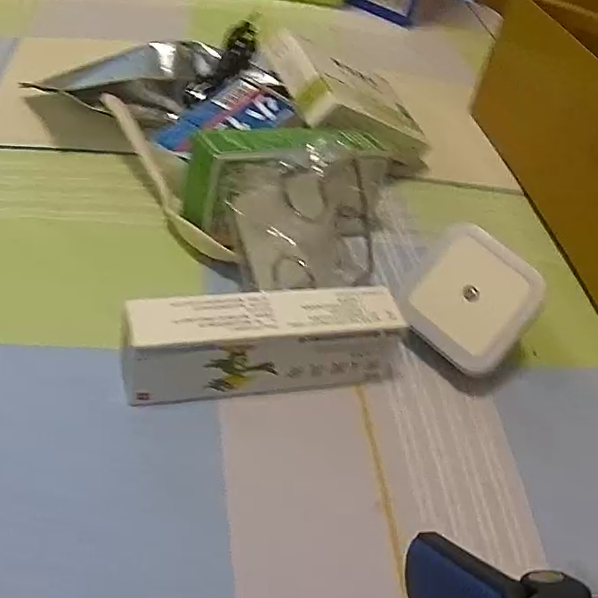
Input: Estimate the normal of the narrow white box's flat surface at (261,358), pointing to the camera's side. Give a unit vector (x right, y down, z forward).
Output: (0.32, 0.64, -0.69)
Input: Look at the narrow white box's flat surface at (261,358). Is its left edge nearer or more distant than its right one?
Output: nearer
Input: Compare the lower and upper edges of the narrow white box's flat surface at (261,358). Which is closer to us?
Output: the upper edge
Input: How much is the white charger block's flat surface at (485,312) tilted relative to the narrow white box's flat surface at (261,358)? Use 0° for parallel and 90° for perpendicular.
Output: 67 deg
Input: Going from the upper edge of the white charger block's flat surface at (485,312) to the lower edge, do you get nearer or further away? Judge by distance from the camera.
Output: nearer
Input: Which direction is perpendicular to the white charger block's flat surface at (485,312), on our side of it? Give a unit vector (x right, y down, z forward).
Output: (-0.24, -0.27, -0.93)
